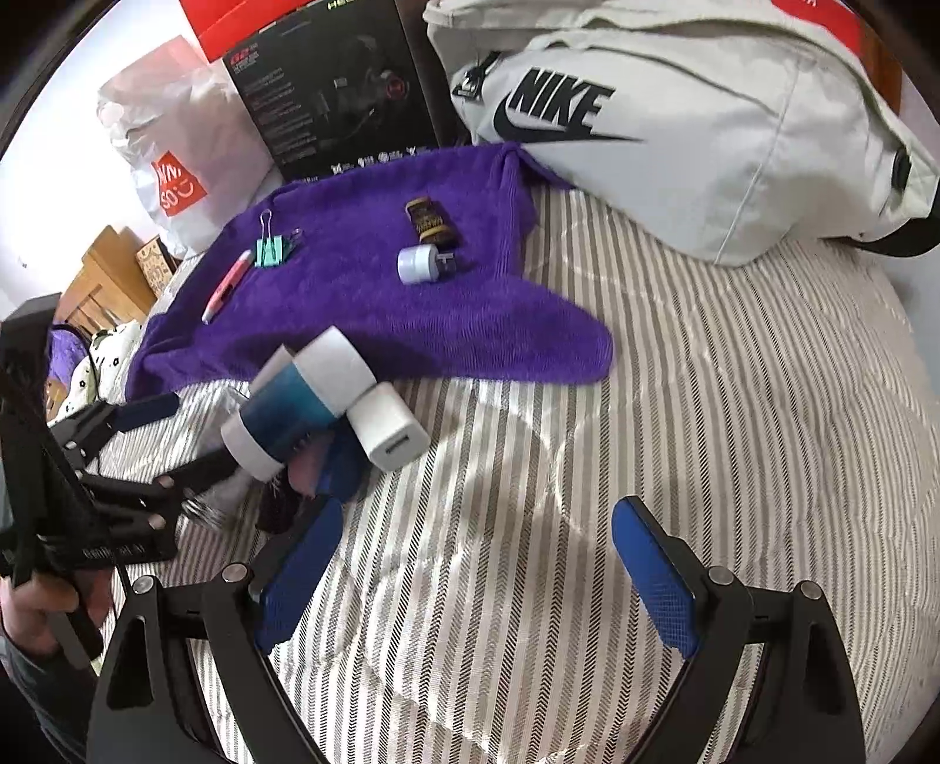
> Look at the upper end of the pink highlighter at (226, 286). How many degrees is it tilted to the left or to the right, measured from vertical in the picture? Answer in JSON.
{"direction": "right", "degrees": 34}
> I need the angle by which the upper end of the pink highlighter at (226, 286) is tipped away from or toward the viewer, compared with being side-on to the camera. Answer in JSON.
{"direction": "away", "degrees": 23}
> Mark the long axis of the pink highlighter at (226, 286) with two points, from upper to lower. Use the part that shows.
(252, 250) and (203, 323)
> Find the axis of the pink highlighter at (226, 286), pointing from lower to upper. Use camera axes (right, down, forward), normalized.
x=0.25, y=-0.86, z=0.44
